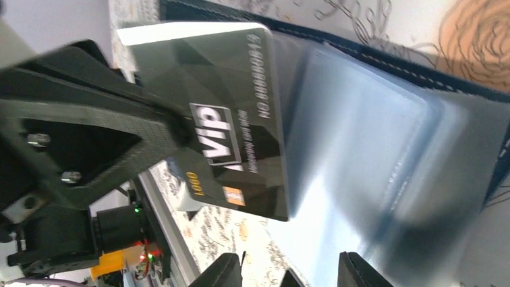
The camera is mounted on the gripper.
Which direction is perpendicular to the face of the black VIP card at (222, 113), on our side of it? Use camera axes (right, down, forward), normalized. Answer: (-0.40, 0.56, -0.72)
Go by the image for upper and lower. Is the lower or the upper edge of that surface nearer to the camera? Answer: Upper
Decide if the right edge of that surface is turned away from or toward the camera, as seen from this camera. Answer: Toward
